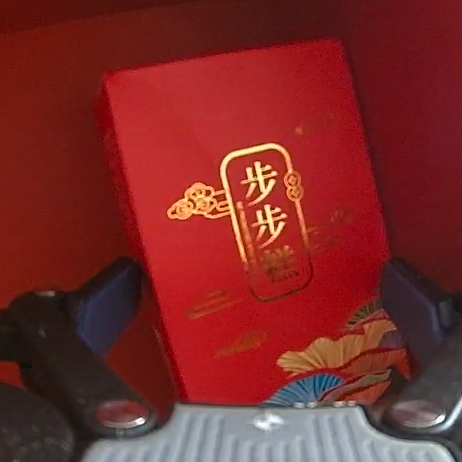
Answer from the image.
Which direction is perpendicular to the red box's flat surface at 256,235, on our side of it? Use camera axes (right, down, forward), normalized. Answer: (0.32, 0.08, -0.94)
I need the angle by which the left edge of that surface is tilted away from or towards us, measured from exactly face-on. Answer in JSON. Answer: {"direction": "towards", "degrees": 22}
